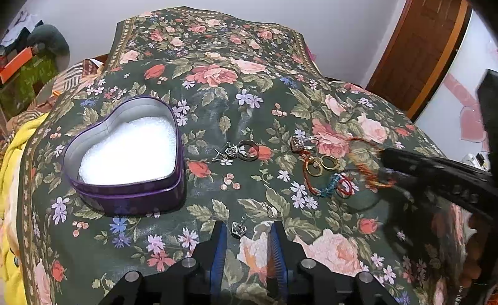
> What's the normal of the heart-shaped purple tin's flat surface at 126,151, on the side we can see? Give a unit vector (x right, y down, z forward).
x=0.17, y=-0.65, z=-0.74
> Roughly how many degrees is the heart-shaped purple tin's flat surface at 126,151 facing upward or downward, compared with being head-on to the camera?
44° upward
